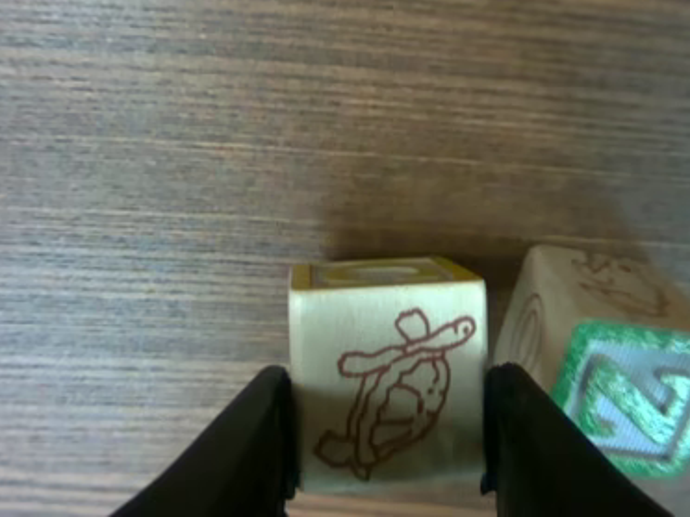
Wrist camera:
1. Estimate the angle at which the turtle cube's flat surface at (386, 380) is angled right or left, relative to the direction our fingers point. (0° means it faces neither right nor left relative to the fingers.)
right by 7 degrees
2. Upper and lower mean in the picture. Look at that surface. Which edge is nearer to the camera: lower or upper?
the upper edge
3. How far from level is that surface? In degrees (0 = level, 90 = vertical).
19 degrees
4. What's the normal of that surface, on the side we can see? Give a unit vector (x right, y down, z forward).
(0.03, 0.11, -0.99)
